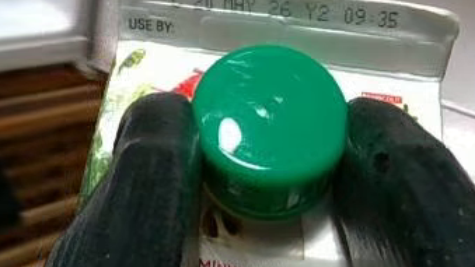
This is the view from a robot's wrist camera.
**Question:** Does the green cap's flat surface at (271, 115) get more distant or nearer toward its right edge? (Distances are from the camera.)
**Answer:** More distant.

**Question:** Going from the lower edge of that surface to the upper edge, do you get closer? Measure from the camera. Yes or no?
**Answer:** No.

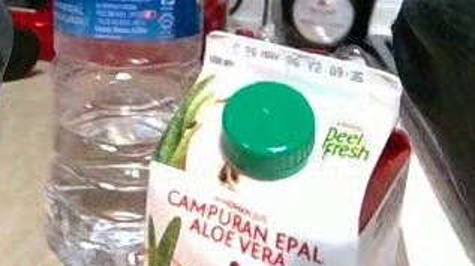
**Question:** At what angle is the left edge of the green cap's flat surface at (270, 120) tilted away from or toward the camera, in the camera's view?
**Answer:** 1 deg away.

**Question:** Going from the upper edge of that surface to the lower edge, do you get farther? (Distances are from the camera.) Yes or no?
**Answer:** No.

